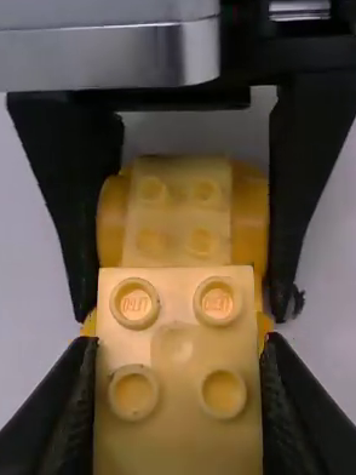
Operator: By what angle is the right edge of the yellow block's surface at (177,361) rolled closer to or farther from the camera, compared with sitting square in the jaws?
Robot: 0°
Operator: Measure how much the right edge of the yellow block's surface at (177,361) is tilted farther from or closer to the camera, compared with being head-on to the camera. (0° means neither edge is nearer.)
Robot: 1° closer
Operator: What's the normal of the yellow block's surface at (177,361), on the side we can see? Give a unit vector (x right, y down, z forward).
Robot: [-0.01, -0.31, -0.95]
